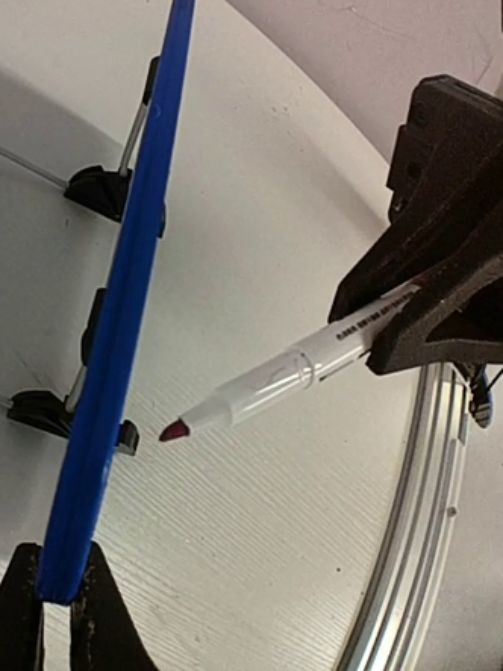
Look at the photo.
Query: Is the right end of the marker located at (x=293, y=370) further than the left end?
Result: yep
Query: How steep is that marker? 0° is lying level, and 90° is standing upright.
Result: 19°
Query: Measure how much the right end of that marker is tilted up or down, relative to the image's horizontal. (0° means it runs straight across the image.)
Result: 30° up
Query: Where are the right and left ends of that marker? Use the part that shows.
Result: (x=421, y=289) and (x=160, y=441)
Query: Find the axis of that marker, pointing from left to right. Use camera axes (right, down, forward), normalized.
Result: x=0.78, y=-0.39, z=0.48
